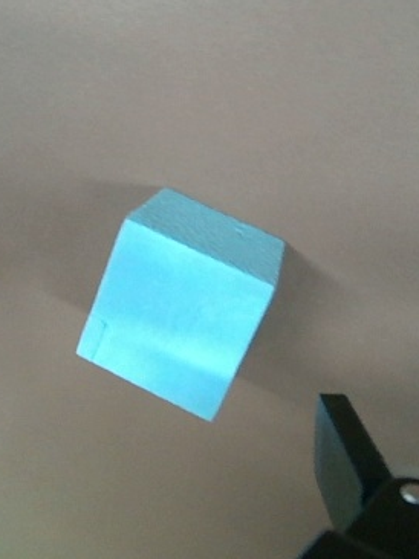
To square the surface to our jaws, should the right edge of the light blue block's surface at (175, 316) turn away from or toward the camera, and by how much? Turn it 13° away from the camera.
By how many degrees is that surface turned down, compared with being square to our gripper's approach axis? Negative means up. 7
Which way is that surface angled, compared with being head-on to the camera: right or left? Left.
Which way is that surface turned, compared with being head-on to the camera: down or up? Down.
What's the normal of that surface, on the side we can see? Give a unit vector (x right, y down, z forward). [-0.18, 0.33, -0.93]
